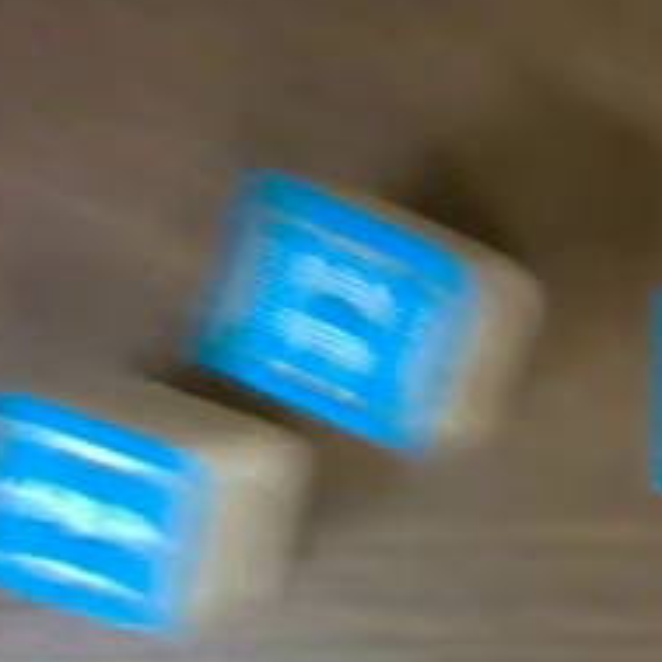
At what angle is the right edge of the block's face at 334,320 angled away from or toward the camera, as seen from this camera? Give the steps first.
Normal (right, down, forward): x=-0.44, y=0.02, z=-0.90
Result: 26 degrees toward.
